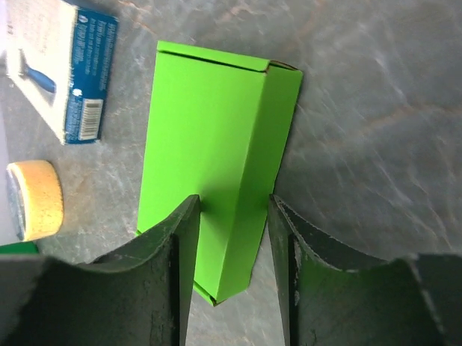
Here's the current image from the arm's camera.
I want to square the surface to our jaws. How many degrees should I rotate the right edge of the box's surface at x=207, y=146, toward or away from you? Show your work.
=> Normal (right, down, forward): [-0.67, 0.11, -0.73]
Line between the fingertips: [1.00, -0.01, -0.01]
Result: Turn it away from me by 41 degrees
